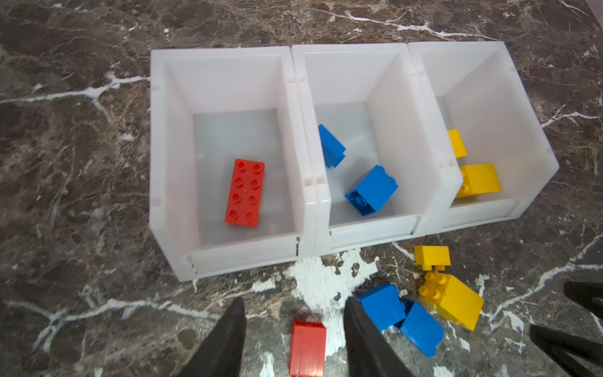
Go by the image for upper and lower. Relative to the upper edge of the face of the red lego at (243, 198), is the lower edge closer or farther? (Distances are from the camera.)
closer
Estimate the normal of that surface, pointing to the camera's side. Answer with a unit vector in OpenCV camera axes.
(0.16, -0.24, -0.96)
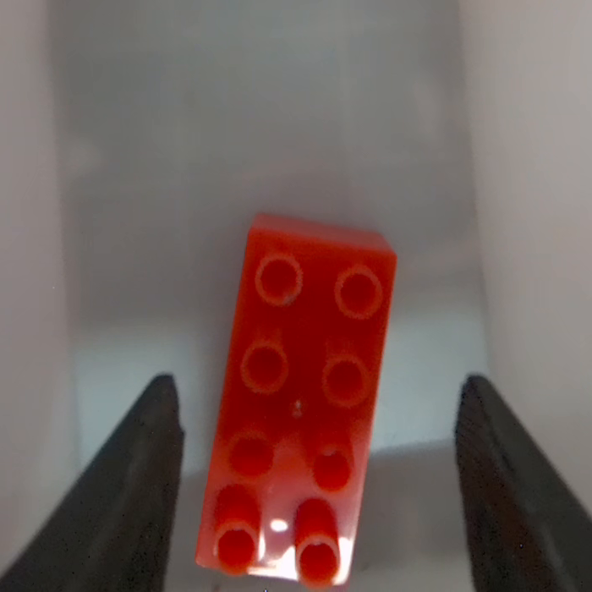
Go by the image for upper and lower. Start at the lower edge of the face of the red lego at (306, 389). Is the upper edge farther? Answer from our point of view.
no
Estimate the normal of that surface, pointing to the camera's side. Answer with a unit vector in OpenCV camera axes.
(-0.03, 0.29, -0.96)
